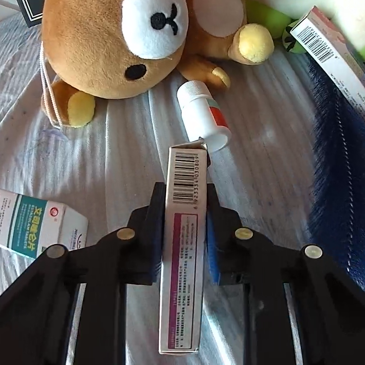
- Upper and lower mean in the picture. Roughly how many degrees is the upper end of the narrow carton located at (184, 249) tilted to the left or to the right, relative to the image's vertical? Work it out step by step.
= Ends: upper (189, 140); lower (178, 355)
Result: to the right by 3 degrees
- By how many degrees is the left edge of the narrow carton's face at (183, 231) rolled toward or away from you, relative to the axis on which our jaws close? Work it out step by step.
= Normal (right, down, forward): (0.06, -0.25, -0.97)
Line between the fingertips: (1.00, 0.00, 0.02)
Result: toward me by 3 degrees
